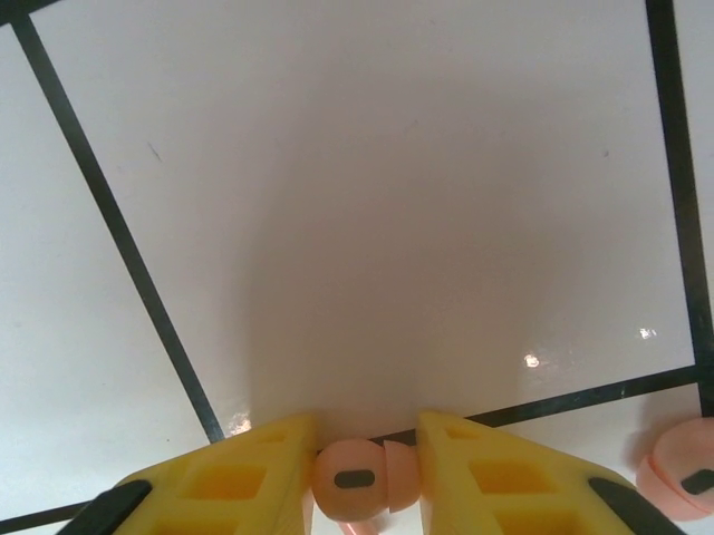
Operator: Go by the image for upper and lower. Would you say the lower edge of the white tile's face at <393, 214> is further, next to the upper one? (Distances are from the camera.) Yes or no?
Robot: yes
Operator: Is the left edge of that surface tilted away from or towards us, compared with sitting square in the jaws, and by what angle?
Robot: 4 deg away
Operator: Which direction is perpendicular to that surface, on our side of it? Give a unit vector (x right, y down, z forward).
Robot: [-0.08, 0.28, -0.96]
